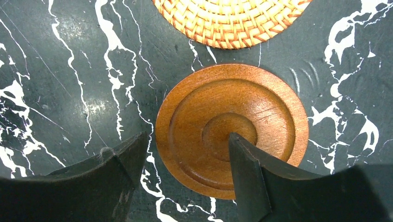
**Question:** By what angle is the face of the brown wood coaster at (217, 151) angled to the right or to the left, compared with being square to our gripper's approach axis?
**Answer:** 8° to the left.

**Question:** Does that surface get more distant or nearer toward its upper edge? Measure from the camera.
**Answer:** Nearer.

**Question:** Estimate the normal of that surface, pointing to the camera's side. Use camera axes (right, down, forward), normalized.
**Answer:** [-0.10, 0.35, -0.93]

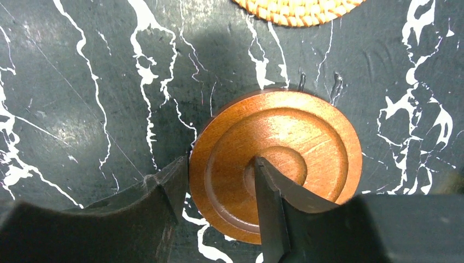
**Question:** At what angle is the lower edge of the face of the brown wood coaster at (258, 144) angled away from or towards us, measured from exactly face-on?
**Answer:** 23° away from us.

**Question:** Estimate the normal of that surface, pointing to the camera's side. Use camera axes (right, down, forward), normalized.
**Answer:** [0.05, 0.34, -0.94]

